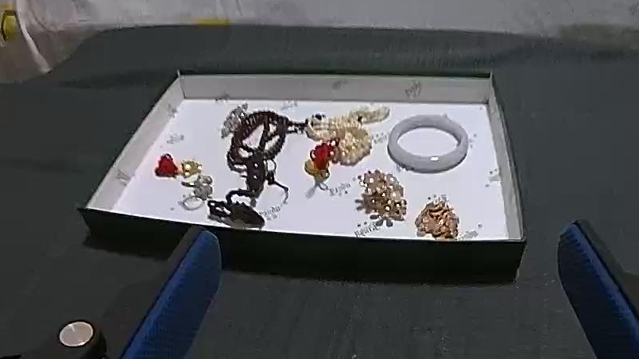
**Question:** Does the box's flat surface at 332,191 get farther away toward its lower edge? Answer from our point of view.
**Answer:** no

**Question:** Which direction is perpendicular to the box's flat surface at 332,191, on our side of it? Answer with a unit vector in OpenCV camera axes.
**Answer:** [-0.11, -0.73, -0.68]

